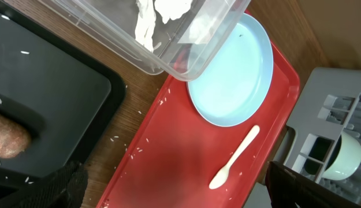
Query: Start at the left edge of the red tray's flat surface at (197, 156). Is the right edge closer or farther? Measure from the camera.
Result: Farther.
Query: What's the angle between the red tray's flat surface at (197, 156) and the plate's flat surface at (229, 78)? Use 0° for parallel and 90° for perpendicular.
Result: 1°.
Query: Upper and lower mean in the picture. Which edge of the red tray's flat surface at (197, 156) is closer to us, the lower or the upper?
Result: The upper edge.
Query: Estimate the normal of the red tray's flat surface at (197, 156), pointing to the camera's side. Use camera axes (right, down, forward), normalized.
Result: [0.47, 0.20, -0.86]
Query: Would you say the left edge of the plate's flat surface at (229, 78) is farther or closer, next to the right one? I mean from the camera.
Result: Closer.
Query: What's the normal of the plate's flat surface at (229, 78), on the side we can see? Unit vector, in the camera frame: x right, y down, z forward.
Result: [0.46, 0.20, -0.87]
